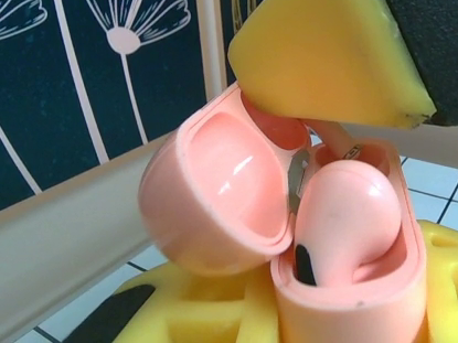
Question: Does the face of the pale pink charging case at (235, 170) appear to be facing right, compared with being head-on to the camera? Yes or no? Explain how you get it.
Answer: Normal (right, down, forward): [0.64, -0.54, -0.54]
Result: yes

